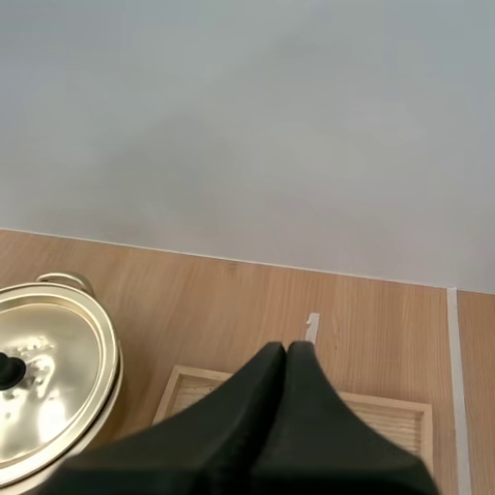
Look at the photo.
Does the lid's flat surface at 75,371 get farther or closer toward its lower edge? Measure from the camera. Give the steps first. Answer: Normal (right, down, forward): [-0.06, -0.57, -0.82]
Result: Closer.
